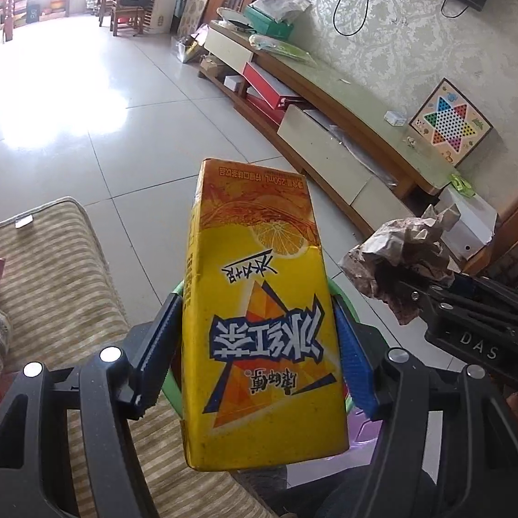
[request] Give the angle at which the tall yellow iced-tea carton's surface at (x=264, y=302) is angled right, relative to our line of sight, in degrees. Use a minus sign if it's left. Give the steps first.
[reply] Normal (right, down, forward): (0.25, -0.48, -0.84)
Result: 16
